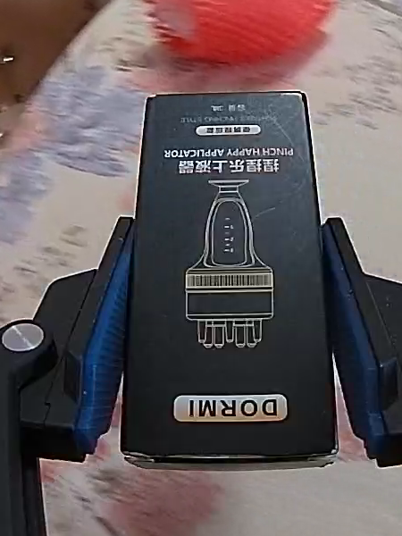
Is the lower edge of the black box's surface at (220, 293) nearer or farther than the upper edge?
Nearer
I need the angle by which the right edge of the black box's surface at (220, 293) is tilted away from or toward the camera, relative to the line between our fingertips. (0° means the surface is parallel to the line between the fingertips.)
Toward by 2 degrees
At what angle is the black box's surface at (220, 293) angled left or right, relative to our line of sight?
Left by 3 degrees
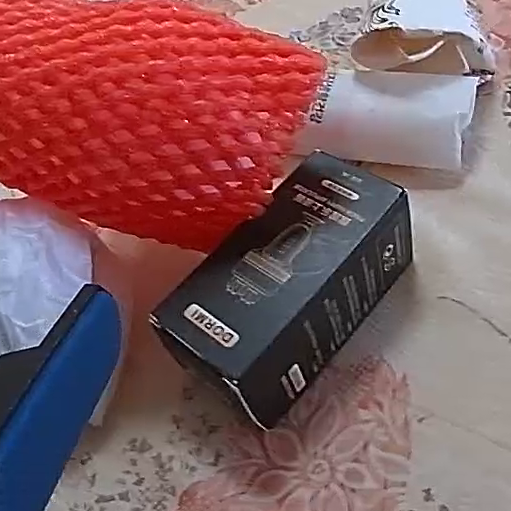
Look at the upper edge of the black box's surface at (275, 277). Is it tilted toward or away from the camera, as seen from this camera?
Away
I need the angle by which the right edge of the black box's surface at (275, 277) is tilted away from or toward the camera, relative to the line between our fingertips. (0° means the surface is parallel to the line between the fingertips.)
Toward by 8 degrees
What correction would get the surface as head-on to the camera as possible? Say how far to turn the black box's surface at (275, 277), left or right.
Turn it right by 15 degrees
